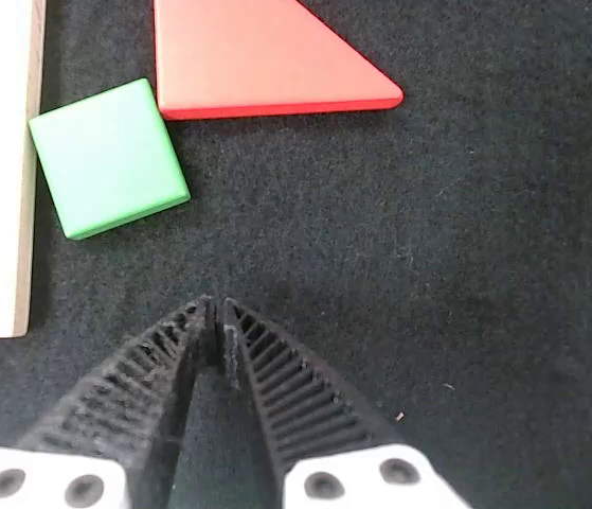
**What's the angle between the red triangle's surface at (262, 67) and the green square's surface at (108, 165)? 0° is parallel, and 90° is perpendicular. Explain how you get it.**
Normal (right, down, forward): x=0.09, y=-0.14, z=-0.99
Other normal: x=0.07, y=-0.10, z=-0.99
Result: 2°

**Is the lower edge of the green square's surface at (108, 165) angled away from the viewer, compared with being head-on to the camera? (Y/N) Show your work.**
Normal (right, down, forward): x=0.07, y=-0.10, z=-0.99
Result: N

